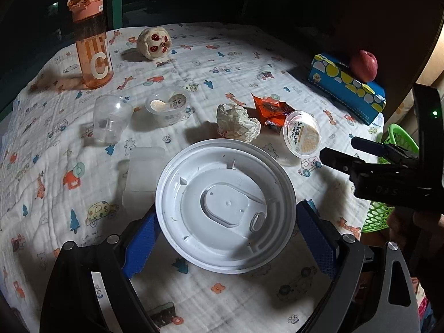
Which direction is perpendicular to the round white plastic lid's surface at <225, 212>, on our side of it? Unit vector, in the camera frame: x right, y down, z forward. (0.10, -0.46, -0.88)
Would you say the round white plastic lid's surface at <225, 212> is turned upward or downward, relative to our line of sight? Upward.
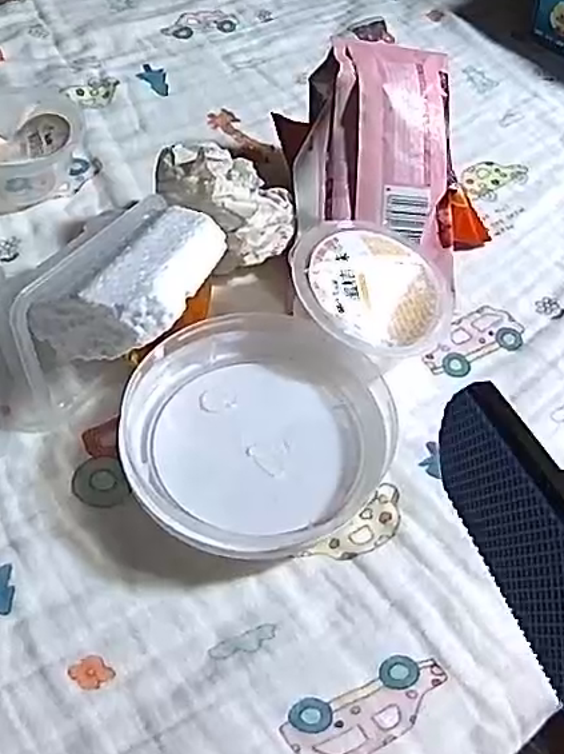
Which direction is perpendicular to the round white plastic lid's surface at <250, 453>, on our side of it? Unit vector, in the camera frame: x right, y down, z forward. (0.10, -0.60, -0.80)
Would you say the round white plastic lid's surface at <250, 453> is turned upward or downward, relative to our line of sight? Upward.
